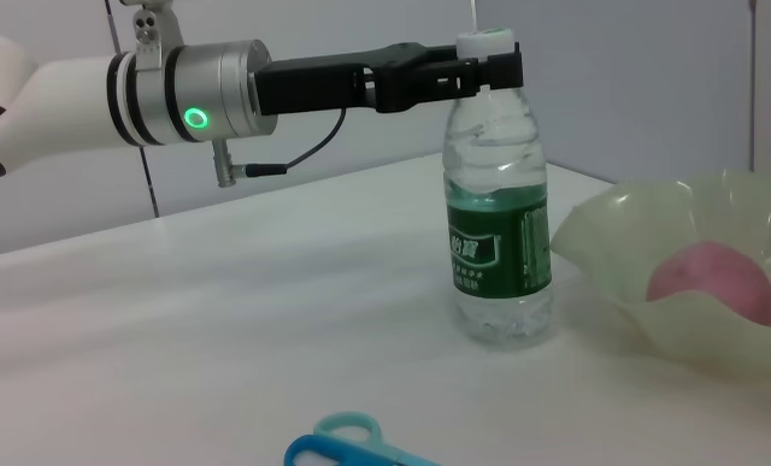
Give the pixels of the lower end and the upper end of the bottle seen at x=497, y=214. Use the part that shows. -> x=509, y=345 and x=485, y=87
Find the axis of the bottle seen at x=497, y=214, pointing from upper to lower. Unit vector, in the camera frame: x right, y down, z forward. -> x=0.12, y=0.95, z=0.29
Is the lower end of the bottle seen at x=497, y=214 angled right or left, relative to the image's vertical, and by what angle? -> Right by 5 degrees.
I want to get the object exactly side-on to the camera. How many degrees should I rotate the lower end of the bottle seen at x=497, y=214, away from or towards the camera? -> Turn it towards the camera by 17 degrees.
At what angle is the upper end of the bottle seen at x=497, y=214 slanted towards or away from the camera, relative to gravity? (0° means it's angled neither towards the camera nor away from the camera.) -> Away by 3 degrees.
